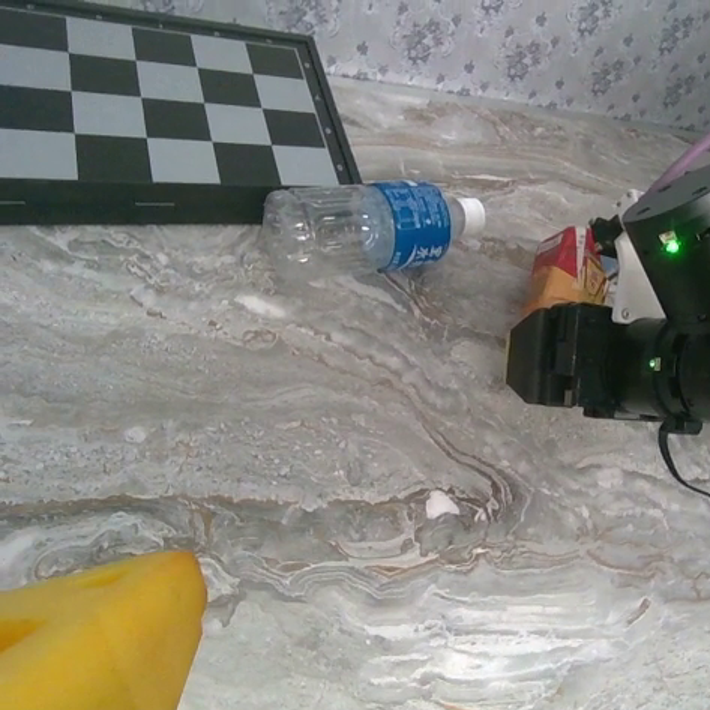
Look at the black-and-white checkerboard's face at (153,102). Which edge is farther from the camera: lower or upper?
Upper

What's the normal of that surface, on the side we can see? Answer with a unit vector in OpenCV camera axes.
x=0.19, y=-0.52, z=-0.83

